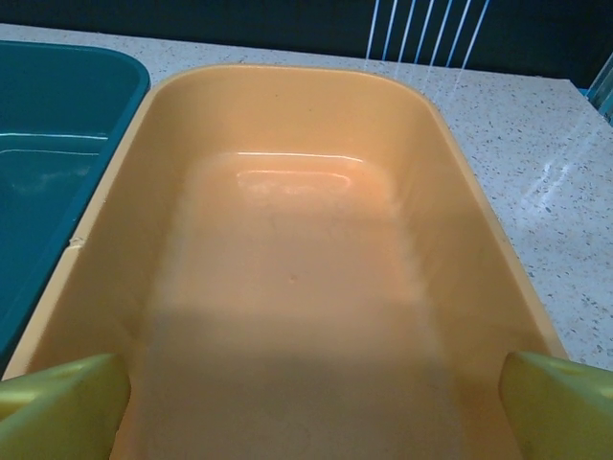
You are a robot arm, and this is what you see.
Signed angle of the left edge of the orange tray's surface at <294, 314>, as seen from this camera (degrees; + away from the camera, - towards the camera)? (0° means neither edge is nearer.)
-3
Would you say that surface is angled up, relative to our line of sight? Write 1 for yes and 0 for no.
1
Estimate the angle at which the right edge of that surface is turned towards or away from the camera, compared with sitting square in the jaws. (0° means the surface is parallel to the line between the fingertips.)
5 deg away from the camera
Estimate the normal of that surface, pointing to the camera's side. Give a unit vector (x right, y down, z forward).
(0.07, -0.68, -0.73)
